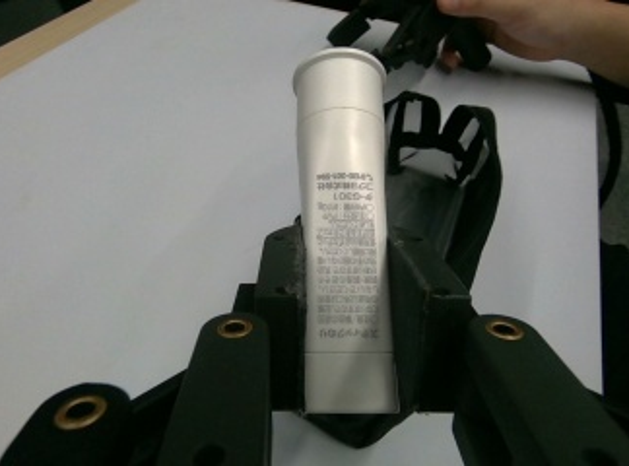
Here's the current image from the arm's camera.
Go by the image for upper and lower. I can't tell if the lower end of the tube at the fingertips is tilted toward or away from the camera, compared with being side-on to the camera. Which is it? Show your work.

Ends: lower x=354, y=412; upper x=333, y=48
Axis, upper to lower (right, down, forward): (0.03, 0.95, -0.32)
Result: toward

